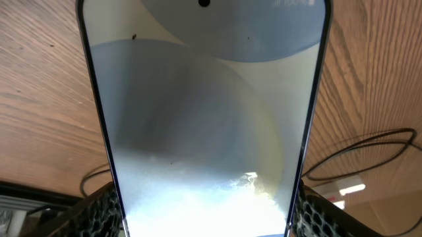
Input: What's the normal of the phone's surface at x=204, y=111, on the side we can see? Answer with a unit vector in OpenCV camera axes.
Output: x=0.01, y=0.38, z=-0.92
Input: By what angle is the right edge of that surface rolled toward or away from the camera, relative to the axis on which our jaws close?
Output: away by 1°
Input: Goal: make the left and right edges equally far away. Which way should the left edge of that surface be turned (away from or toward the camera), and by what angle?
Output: turn it toward the camera by 1°
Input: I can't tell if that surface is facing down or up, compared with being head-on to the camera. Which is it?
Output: down
